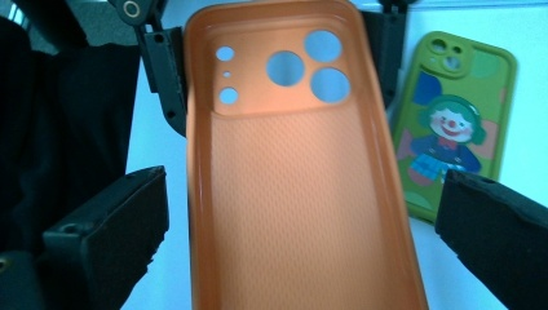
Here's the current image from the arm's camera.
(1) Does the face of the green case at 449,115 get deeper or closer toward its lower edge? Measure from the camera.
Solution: Closer
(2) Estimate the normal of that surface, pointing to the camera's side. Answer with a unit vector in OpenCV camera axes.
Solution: (-0.01, -0.32, -0.95)
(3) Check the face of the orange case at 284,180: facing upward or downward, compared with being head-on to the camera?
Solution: Up
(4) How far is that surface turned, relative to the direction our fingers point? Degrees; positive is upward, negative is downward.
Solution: 32
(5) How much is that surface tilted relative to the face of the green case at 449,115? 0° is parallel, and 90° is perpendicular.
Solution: 5°
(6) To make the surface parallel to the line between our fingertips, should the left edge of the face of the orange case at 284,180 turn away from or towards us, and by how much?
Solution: 0°
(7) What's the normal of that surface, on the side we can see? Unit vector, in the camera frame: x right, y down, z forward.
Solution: (0.01, -0.24, -0.97)
